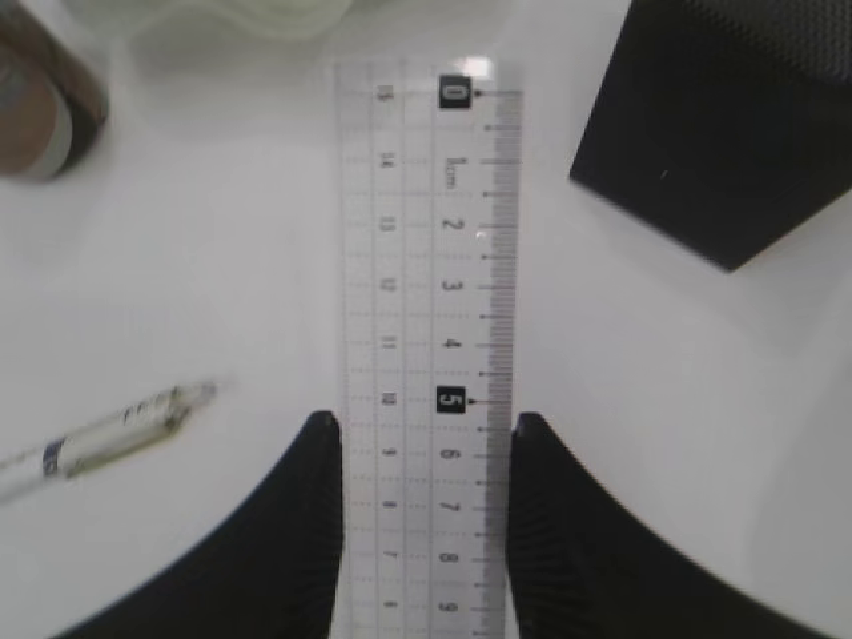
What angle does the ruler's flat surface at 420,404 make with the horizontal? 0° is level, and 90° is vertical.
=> 25 degrees
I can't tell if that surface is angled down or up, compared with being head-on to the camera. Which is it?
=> Down
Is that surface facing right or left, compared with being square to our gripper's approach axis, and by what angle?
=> 4 degrees left
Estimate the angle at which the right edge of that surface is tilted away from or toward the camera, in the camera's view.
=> 3 degrees toward
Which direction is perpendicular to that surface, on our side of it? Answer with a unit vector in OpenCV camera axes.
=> (-0.04, 0.26, -0.96)
